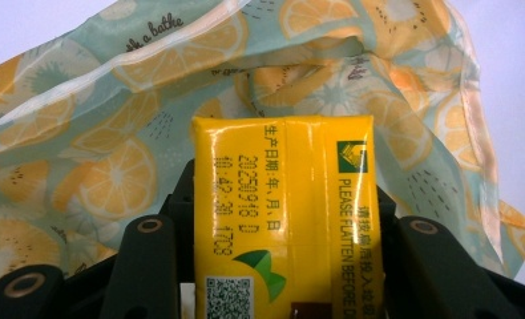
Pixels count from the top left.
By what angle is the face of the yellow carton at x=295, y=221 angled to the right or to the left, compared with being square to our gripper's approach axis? 2° right.
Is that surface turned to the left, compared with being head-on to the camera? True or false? False.
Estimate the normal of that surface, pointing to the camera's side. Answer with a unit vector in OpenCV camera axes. [0.09, -0.09, -0.99]
